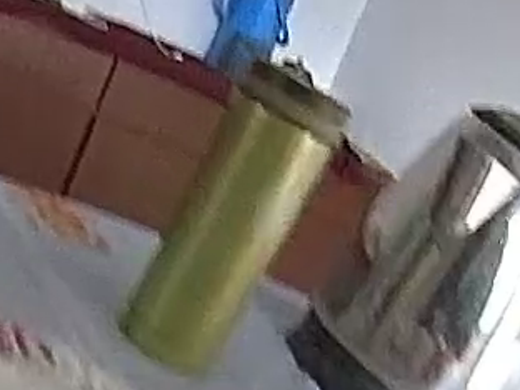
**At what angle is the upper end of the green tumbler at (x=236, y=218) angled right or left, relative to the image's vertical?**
right by 27°

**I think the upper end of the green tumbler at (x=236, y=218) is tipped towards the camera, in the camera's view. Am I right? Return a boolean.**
true

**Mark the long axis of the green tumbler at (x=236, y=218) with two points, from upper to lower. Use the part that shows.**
(x=306, y=73) and (x=159, y=362)

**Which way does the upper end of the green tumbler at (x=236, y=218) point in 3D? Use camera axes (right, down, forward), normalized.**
[0.49, -0.86, -0.15]

